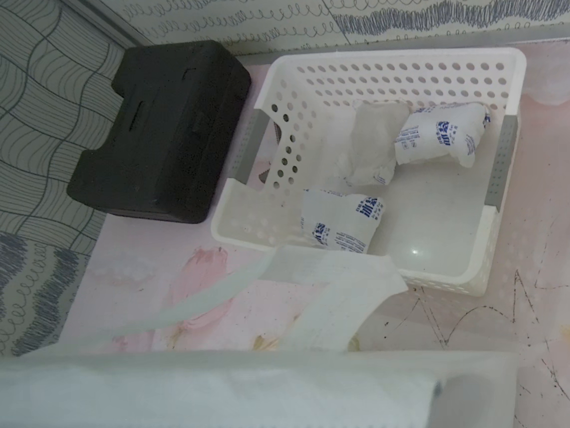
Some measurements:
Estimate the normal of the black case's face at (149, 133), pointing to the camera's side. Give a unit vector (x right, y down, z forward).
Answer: x=-0.65, y=-0.38, z=-0.66
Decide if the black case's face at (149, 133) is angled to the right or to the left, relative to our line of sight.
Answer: Left
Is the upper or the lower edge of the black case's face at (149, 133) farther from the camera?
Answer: Upper
